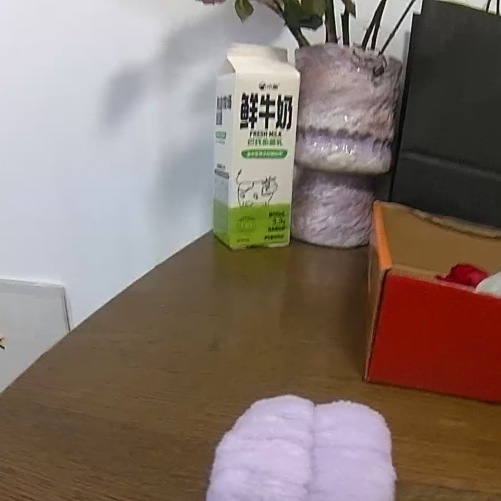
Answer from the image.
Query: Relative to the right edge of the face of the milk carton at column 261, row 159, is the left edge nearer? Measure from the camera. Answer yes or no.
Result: Yes
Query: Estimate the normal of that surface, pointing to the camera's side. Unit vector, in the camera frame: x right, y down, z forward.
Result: x=0.34, y=0.28, z=-0.90
